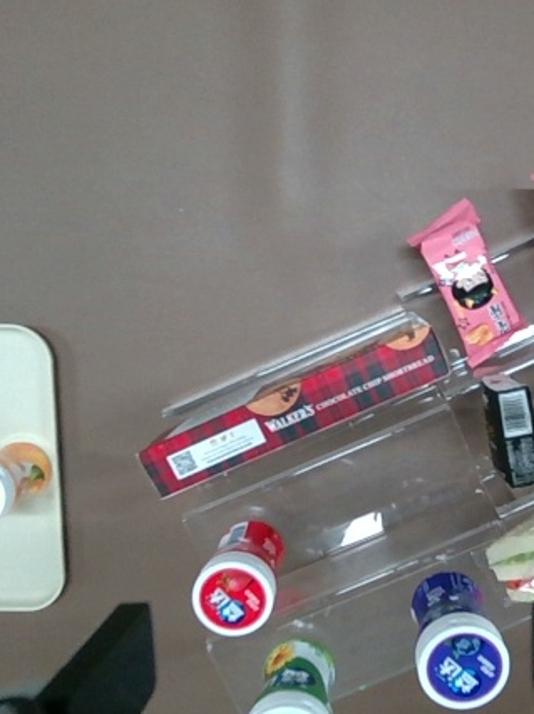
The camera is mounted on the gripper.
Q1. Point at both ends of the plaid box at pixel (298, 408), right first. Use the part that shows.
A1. (440, 347) and (146, 474)

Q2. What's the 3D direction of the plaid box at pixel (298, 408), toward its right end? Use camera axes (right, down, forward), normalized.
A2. [0.90, -0.40, -0.19]

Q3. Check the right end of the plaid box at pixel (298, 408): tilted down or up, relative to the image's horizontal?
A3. Up

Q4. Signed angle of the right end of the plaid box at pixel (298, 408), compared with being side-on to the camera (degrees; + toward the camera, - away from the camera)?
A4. 11

